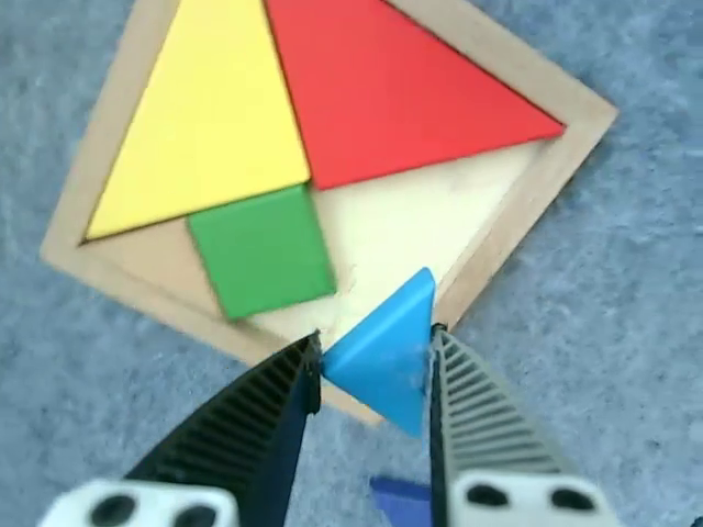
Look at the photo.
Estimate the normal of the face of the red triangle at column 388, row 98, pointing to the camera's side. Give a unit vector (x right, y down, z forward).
[-0.01, 0.38, -0.92]

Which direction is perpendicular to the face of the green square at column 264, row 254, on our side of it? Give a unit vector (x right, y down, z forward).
[-0.02, 0.39, -0.92]

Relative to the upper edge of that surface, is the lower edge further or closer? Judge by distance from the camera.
Further

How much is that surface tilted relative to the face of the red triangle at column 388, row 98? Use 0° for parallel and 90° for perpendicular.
1 degree

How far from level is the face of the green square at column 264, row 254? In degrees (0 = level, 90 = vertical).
2 degrees

